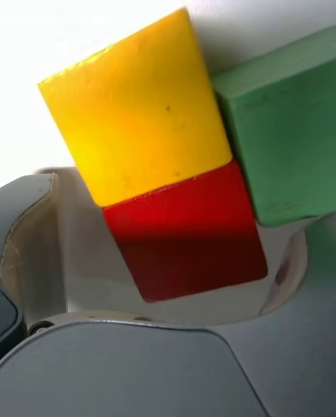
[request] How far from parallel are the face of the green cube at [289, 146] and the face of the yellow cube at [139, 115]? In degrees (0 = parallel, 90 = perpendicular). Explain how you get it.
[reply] Normal (right, down, forward): x=0.09, y=0.44, z=-0.89
Other normal: x=0.10, y=0.45, z=-0.89
Result: 1°.
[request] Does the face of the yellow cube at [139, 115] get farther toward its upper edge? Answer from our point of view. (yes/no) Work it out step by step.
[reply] Normal (right, down, forward): x=0.10, y=0.45, z=-0.89
Result: No.
